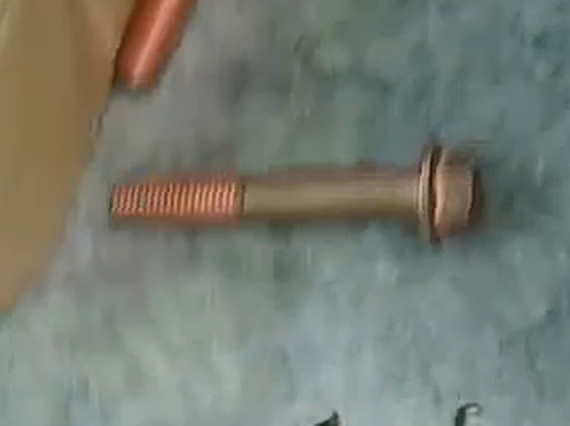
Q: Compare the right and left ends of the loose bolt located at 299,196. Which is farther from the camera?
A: The left end
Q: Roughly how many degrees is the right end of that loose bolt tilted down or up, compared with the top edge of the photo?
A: Up by 2°
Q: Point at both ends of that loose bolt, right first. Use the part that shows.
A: 481,191 and 108,202
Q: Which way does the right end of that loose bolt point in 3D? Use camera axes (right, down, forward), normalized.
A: [0.93, -0.03, -0.36]
